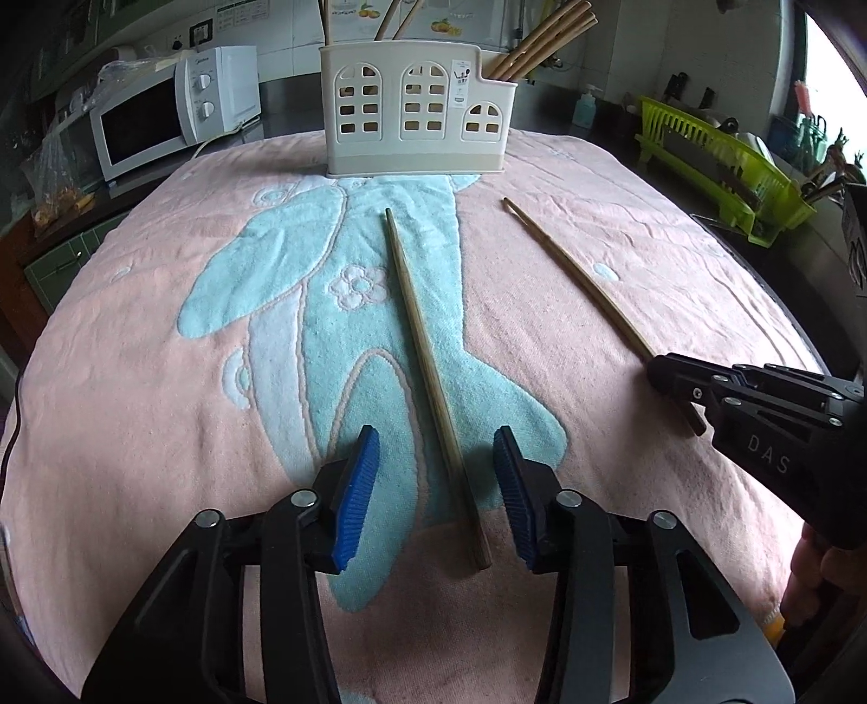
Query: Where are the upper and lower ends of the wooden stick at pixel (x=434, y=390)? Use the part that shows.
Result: (x=386, y=209) and (x=484, y=569)
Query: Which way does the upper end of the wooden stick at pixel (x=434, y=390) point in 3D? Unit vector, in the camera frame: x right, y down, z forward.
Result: (-0.23, -0.79, 0.58)
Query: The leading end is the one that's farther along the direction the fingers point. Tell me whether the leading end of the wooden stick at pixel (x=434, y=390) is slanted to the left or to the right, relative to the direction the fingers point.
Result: Left
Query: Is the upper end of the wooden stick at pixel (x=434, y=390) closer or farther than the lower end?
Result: Farther
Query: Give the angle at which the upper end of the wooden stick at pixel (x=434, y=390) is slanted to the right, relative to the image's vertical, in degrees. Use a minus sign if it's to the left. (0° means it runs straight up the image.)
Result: -15
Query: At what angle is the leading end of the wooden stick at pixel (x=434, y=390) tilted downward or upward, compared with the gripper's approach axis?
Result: Up by 38 degrees
